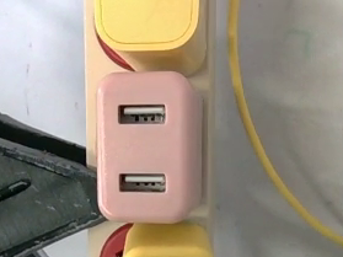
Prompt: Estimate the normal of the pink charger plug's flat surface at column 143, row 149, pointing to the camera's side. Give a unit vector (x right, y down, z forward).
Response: x=-0.09, y=-0.07, z=-0.99

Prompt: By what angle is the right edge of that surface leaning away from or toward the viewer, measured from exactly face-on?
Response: toward by 9°

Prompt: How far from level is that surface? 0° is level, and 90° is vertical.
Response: 49°

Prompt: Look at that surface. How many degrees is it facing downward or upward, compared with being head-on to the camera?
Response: up by 1°

